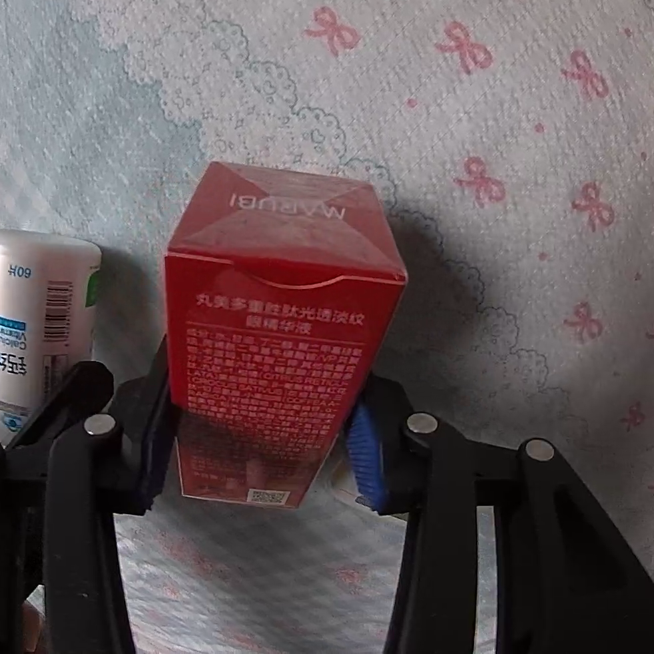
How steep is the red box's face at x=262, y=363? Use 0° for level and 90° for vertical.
19 deg
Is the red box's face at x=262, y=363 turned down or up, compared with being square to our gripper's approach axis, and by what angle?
Down by 14 deg
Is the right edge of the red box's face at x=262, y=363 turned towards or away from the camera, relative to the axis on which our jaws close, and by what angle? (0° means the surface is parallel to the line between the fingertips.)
Towards the camera by 6 deg
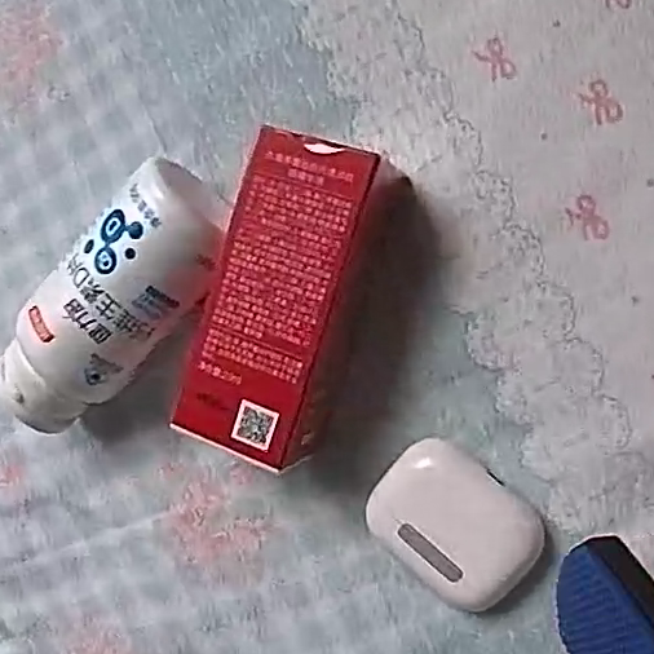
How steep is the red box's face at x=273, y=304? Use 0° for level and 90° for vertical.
0 deg
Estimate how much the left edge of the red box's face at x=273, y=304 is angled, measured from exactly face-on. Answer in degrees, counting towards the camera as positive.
-21
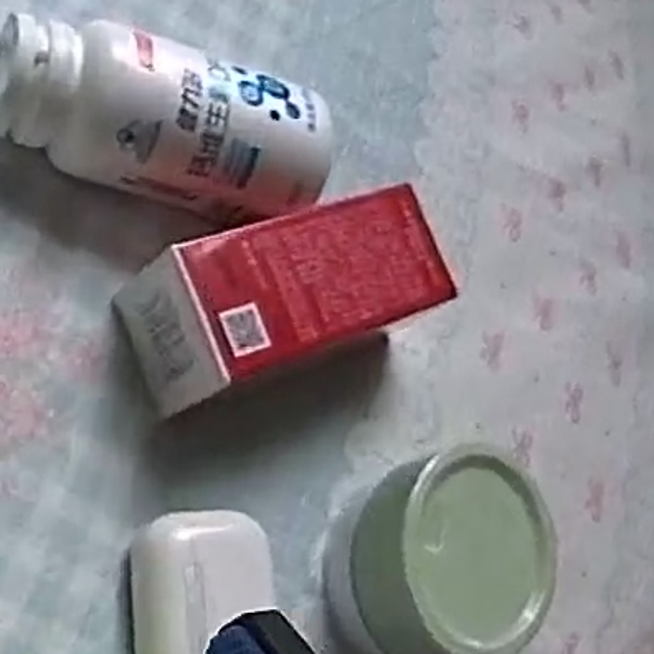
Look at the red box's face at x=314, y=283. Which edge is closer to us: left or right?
The left edge
